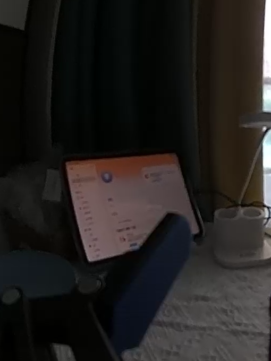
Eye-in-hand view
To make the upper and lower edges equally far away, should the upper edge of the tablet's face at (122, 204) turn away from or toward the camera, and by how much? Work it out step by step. Normal (right, down, forward): [0.38, -0.25, -0.89]
Result: Turn it 12° toward the camera.
